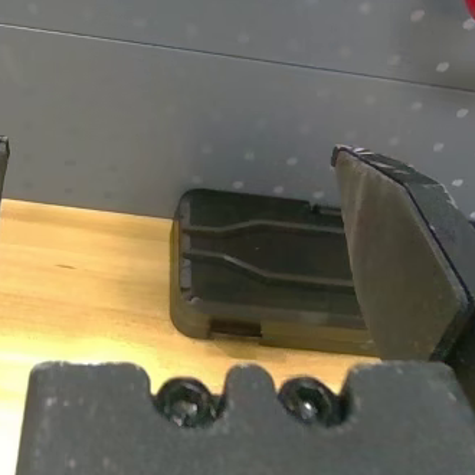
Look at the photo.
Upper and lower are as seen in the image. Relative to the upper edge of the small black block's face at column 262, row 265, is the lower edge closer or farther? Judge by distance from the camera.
closer
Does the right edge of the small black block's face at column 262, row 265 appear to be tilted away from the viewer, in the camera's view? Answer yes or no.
yes
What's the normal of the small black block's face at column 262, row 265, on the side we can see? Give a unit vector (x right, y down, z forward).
[0.26, -0.55, -0.79]
